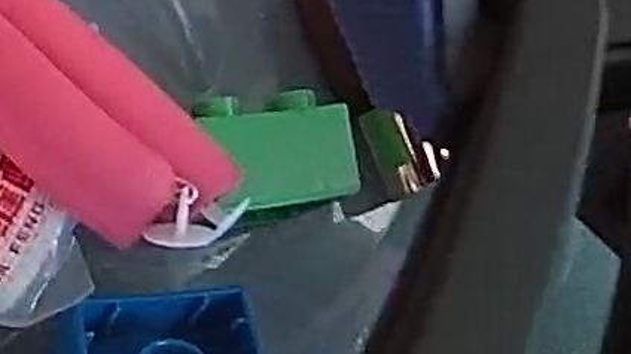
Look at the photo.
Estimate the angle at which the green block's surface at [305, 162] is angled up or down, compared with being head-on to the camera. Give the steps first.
Normal (right, down, forward): [0.44, -0.20, -0.88]
Result: Up by 14°.
